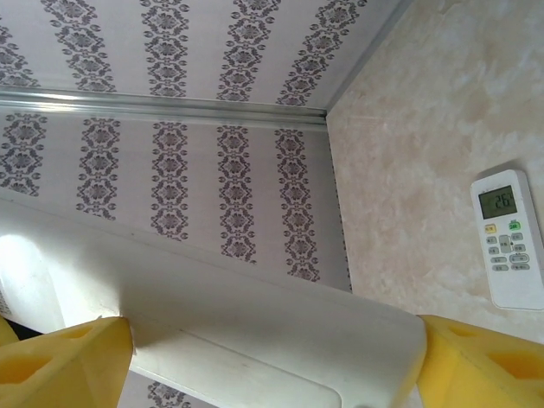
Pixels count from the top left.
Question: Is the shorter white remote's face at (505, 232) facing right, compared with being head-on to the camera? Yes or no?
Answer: No

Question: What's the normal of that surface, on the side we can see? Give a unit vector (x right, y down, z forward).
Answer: x=-0.95, y=0.00, z=-0.30

